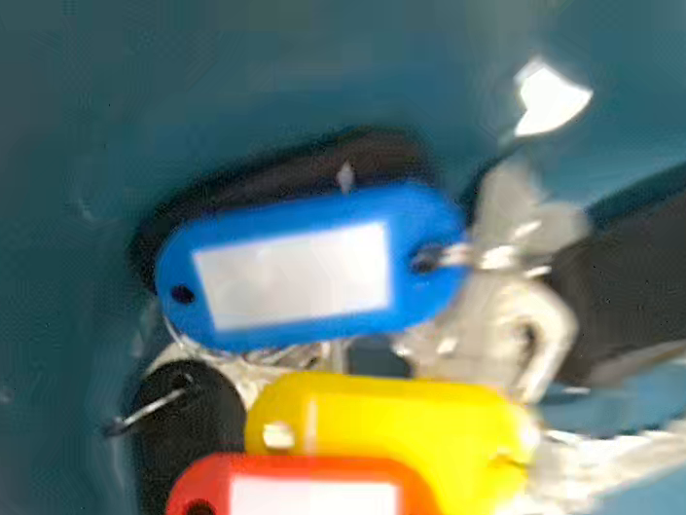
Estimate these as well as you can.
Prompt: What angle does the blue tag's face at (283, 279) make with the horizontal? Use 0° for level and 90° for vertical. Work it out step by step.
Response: Normal (right, down, forward): [-0.06, 0.20, -0.98]
Up: [-0.06, -0.17, -0.98]
Result: 21 deg

